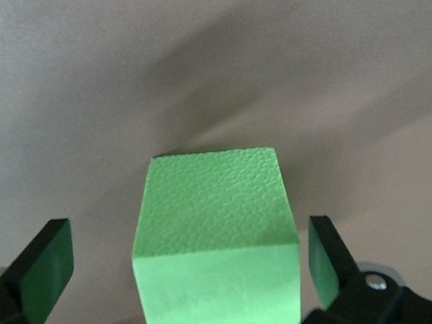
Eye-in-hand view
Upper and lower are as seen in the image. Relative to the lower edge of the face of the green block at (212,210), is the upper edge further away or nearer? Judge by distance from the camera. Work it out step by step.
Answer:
Normal (right, down, forward): [-0.08, -0.83, -0.56]
Result: further away
